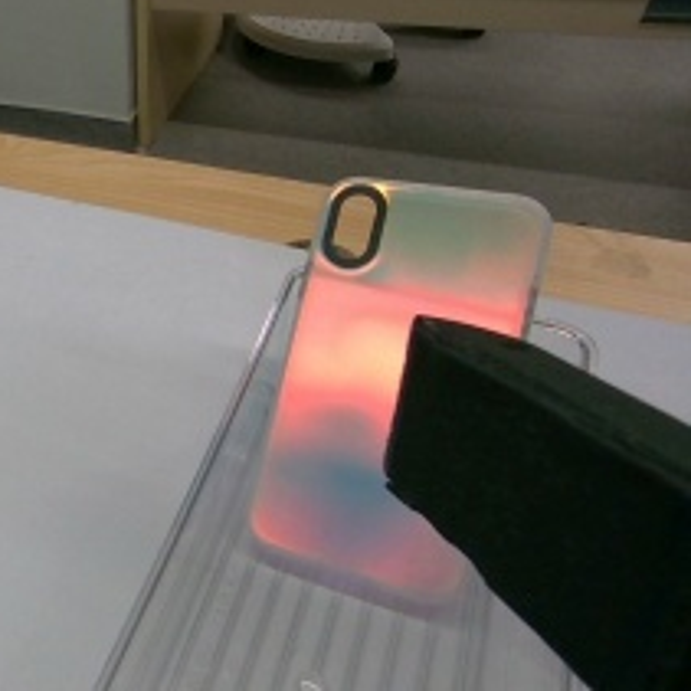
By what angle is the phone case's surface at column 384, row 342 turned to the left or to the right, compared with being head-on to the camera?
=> right by 2°
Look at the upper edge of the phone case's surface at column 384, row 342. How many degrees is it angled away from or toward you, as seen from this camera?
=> away by 6°
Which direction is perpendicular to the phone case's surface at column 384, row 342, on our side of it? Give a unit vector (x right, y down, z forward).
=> x=-0.01, y=-0.09, z=-1.00
